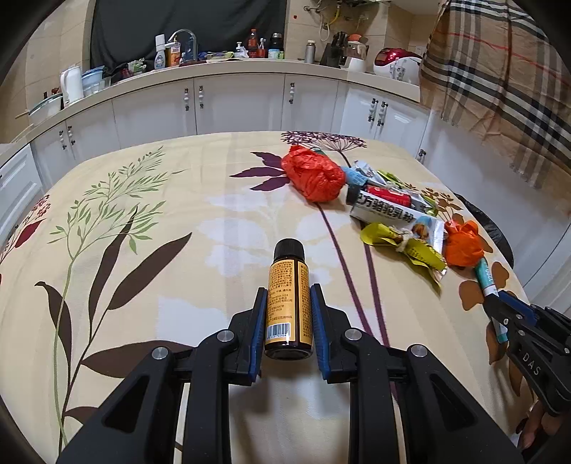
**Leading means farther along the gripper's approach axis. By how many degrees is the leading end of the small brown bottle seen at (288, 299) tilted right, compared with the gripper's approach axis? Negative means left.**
1

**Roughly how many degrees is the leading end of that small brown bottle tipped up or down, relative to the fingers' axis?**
up by 29 degrees

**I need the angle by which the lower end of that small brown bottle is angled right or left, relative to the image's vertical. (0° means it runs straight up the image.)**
0 degrees

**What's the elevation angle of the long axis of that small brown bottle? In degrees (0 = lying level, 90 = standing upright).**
0 degrees

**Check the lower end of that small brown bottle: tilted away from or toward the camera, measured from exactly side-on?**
toward

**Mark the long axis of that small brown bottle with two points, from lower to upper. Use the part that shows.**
(288, 360) and (288, 238)

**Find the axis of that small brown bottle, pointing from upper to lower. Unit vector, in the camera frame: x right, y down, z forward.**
x=-0.02, y=0.68, z=-0.73

